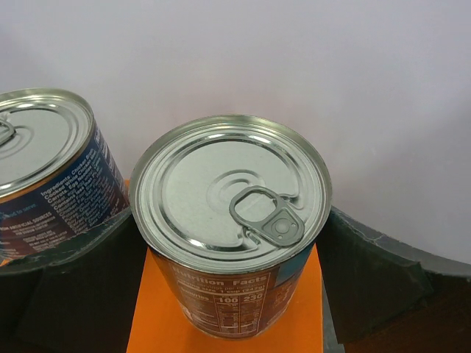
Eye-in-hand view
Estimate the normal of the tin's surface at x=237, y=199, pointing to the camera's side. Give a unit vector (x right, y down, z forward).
x=0.00, y=-0.60, z=-0.80
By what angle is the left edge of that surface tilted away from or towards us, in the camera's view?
0°.
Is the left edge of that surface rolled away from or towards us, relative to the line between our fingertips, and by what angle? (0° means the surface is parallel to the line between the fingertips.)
0°.
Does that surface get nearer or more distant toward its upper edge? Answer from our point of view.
More distant.
